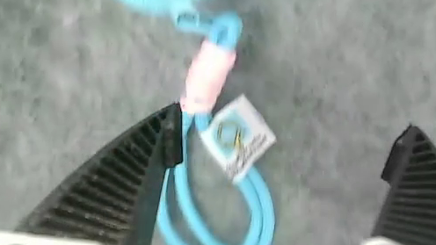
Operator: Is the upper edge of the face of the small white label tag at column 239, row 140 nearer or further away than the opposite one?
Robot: Nearer.
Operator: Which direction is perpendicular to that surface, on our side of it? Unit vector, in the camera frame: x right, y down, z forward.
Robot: (0.13, 0.19, -0.97)
